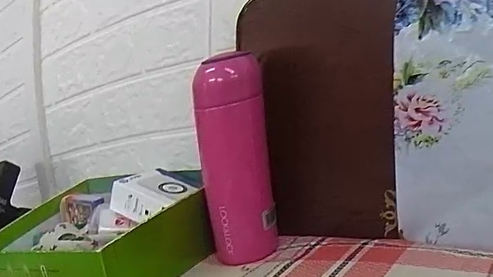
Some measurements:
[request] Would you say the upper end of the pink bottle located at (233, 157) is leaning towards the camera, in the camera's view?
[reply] Yes.
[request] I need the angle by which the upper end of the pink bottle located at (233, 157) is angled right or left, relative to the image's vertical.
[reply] Left by 7°.
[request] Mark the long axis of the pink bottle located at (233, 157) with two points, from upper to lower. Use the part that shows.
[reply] (225, 52) and (249, 263)
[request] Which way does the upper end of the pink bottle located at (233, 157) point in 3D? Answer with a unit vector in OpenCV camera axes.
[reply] (-0.16, -0.97, -0.17)
